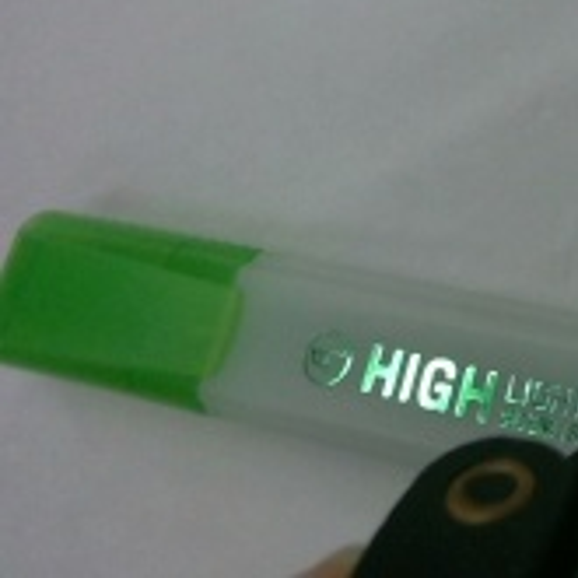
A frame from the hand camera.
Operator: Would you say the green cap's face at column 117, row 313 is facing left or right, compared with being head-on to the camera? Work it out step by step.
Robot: Normal (right, down, forward): [-0.57, -0.02, -0.82]
Result: left
